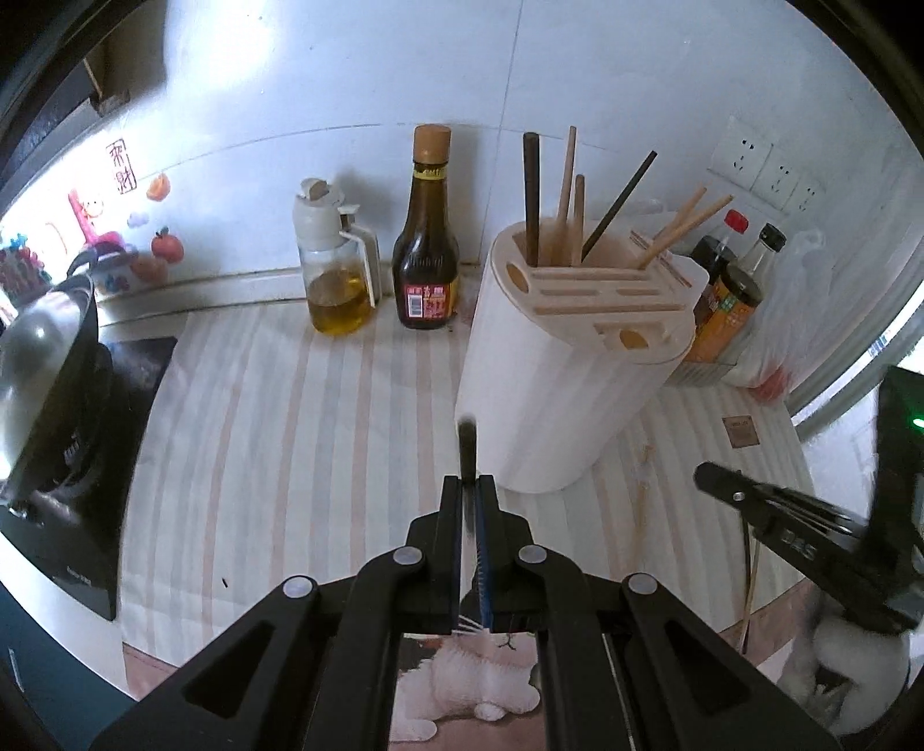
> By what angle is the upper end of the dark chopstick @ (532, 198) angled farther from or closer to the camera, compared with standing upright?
closer to the camera by 11°
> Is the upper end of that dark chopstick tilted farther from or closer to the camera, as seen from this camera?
closer to the camera
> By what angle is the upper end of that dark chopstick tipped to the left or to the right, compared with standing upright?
to the left by 11°
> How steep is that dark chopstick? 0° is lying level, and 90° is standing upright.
74°
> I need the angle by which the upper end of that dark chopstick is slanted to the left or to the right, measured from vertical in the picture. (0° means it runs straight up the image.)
to the left by 1°
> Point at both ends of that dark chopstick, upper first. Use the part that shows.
(531, 131) and (532, 266)
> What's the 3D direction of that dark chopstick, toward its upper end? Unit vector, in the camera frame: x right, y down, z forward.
x=-0.14, y=-0.45, z=-0.88
